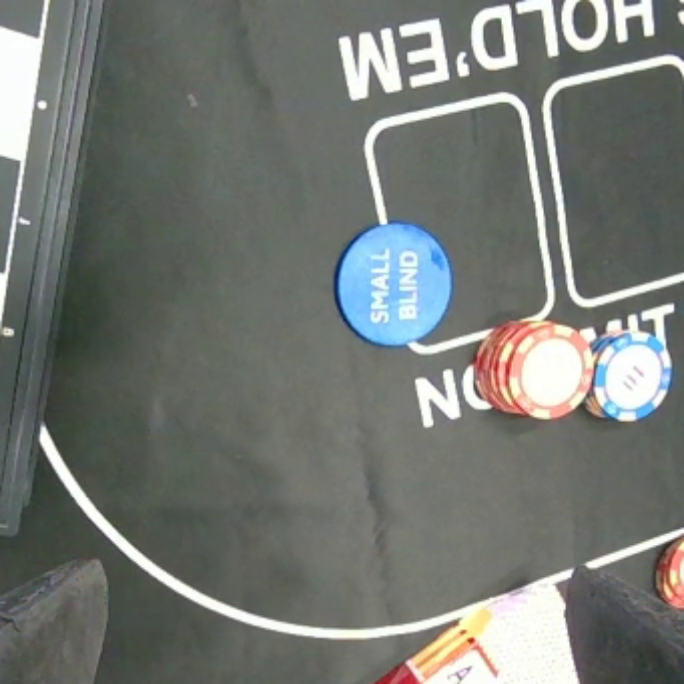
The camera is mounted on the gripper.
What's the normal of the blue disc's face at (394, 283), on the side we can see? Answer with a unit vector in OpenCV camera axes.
(0.27, 0.10, -0.96)

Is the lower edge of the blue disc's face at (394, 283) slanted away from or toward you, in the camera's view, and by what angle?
Away by 2°.

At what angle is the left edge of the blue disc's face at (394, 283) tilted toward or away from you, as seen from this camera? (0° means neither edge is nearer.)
Toward by 19°.

